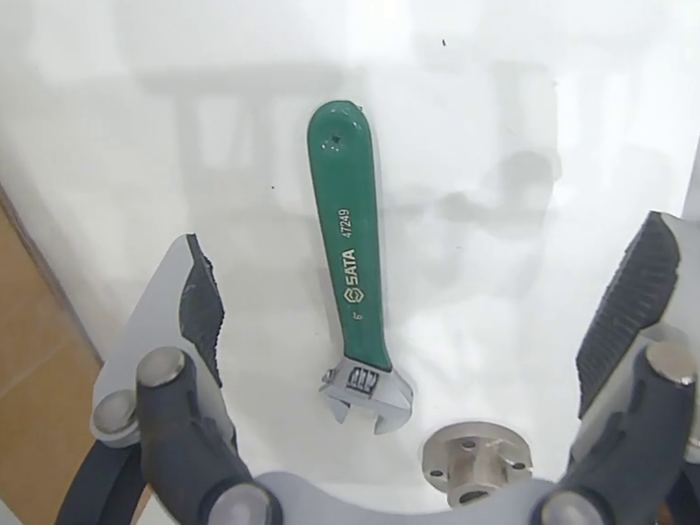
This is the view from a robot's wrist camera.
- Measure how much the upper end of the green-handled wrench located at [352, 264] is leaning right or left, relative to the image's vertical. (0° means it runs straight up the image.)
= 6 degrees left
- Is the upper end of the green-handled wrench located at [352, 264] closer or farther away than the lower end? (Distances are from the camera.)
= Closer
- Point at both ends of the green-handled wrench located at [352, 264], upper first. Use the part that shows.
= [335, 100] and [370, 435]
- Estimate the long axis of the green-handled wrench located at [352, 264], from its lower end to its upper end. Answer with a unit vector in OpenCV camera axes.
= [-0.09, -0.82, -0.57]
